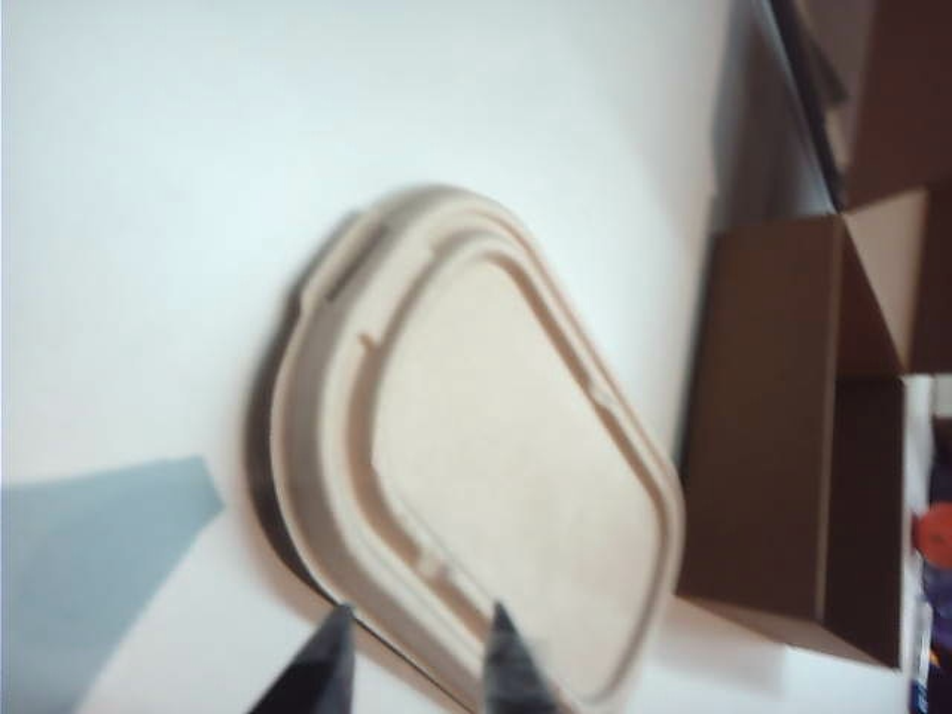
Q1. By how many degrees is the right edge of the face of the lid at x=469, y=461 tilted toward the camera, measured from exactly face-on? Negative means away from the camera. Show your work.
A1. Normal (right, down, forward): [0.77, -0.06, -0.63]
Result: -50

